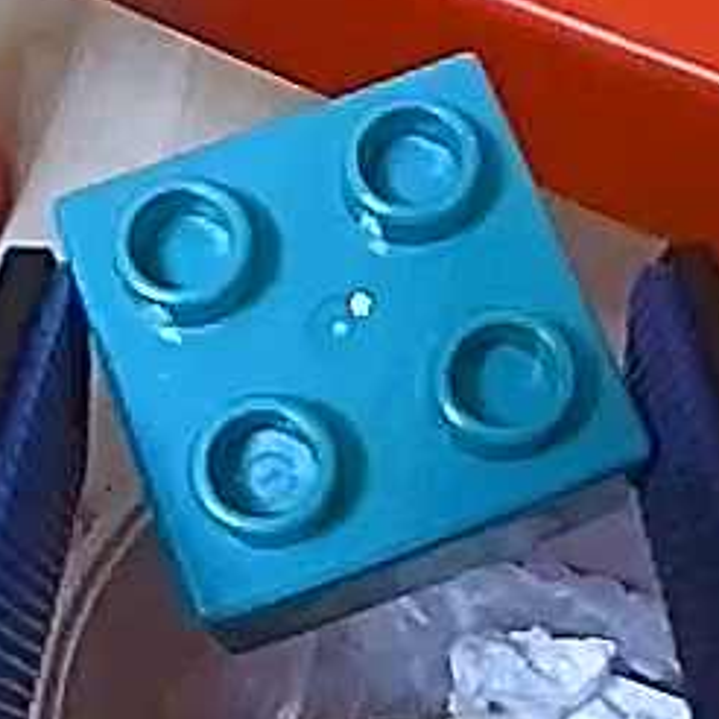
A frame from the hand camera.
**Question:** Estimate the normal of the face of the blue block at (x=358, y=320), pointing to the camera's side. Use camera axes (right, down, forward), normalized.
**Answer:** x=-0.07, y=-0.27, z=-0.96

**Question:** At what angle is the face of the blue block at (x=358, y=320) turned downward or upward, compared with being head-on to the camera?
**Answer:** 17° up

